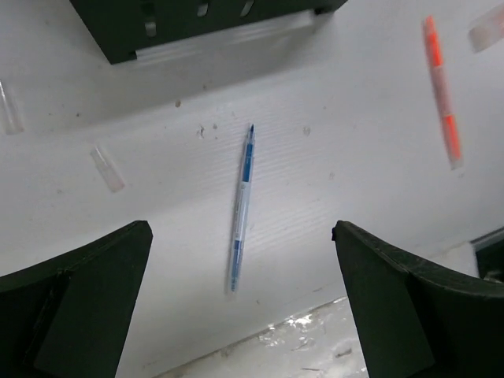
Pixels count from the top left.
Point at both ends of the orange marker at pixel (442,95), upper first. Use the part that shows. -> (426,17) and (457,168)
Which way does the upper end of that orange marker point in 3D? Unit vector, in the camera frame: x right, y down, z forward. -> (-0.33, -0.93, -0.18)
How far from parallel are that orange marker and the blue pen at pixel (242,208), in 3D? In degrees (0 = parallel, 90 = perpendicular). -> 27 degrees.
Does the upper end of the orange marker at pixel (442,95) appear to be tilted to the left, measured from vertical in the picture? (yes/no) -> Yes.
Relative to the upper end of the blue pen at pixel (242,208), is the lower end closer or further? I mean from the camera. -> Further.
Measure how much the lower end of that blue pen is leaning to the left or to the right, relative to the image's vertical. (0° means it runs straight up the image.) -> Left by 7 degrees.
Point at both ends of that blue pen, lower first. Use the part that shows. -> (231,292) and (252,125)
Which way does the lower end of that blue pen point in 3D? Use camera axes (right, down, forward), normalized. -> (-0.12, 0.99, 0.08)
